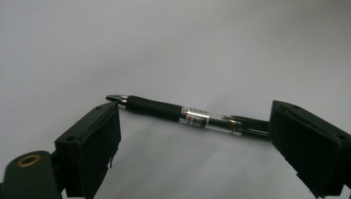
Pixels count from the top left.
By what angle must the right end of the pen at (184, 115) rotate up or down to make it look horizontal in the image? turn it up by 12 degrees
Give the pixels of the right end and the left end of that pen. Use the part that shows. (268, 132) and (105, 98)
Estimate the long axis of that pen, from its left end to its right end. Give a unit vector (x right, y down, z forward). (0.98, 0.21, -0.02)
